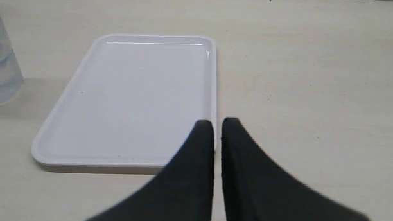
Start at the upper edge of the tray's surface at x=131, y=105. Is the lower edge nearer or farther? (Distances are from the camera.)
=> Nearer.
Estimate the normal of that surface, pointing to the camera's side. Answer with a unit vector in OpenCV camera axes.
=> [0.02, -0.73, -0.68]
